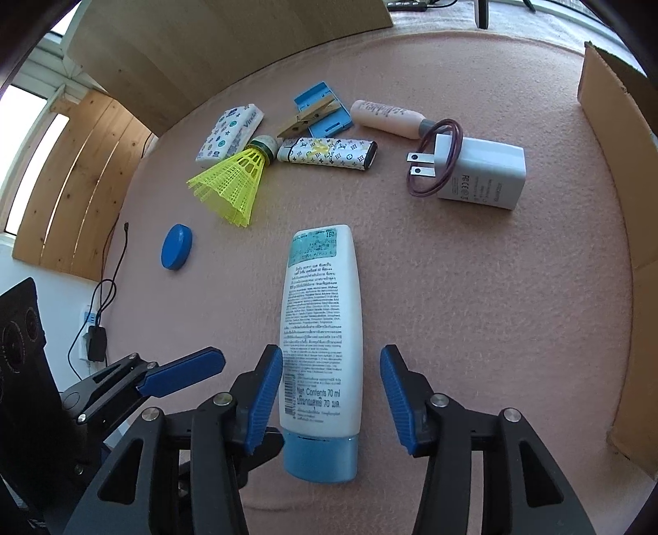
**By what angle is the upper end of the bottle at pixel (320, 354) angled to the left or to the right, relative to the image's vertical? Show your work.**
Ends: upper (320, 224); lower (322, 483)
Result: 0°.

